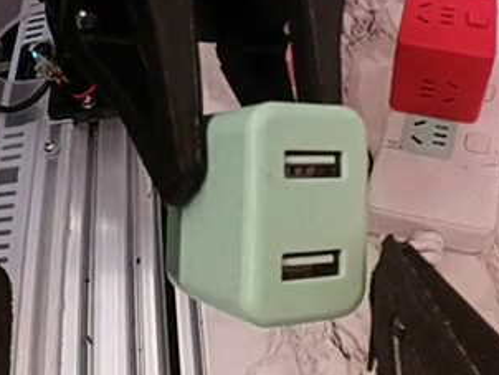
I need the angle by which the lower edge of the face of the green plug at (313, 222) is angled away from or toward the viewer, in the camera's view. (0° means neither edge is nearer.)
Away from the viewer by 4°
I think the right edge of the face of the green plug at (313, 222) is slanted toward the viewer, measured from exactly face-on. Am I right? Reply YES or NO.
NO
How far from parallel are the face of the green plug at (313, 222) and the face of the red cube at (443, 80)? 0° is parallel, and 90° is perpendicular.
72°
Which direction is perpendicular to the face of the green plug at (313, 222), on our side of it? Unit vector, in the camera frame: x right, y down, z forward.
[0.42, 0.02, -0.91]
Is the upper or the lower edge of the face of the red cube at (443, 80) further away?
The lower edge
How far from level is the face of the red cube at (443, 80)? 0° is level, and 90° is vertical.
88°
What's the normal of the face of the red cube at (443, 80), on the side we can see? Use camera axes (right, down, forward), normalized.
[-0.35, 0.80, -0.49]
